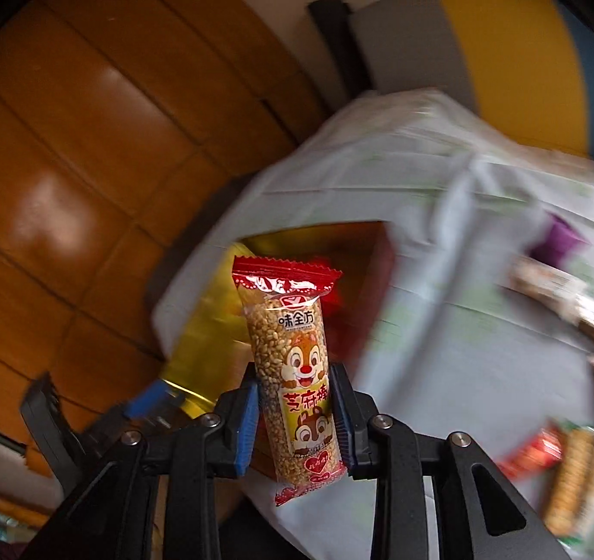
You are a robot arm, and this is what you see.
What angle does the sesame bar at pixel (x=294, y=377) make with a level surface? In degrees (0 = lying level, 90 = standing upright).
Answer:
31 deg.
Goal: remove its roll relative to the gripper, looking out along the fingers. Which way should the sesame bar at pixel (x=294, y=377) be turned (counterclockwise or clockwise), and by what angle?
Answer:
Turn it 7 deg clockwise.
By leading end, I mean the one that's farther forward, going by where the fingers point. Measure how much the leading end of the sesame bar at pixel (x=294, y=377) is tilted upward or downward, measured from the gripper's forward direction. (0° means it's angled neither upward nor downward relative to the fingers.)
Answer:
70 deg upward.
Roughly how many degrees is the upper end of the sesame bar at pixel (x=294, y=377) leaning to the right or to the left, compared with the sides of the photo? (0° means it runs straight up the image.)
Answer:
7 deg to the left.
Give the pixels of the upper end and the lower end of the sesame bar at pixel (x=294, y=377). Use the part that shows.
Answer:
(x=279, y=250) and (x=310, y=502)
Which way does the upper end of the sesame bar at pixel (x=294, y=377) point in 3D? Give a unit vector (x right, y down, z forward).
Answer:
x=-0.12, y=-0.98, z=0.16
